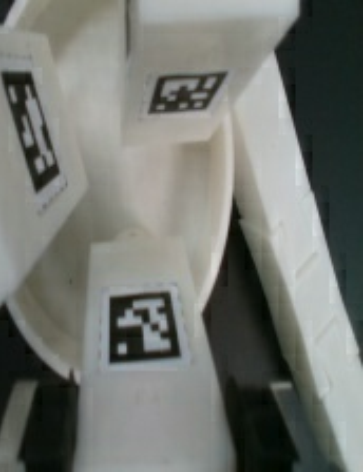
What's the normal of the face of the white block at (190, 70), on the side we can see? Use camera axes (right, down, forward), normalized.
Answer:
x=0.06, y=1.00, z=-0.06
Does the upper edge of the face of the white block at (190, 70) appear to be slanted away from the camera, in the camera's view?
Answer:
no
